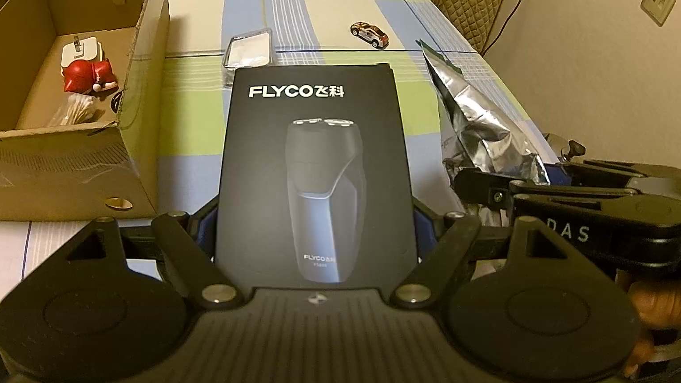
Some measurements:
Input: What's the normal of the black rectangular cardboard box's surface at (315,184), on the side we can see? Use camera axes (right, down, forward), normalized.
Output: [0.08, -0.31, -0.95]
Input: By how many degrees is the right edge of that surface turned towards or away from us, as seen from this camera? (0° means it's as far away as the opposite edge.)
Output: away by 1 degree
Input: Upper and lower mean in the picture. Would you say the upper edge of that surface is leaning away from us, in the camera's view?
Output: yep
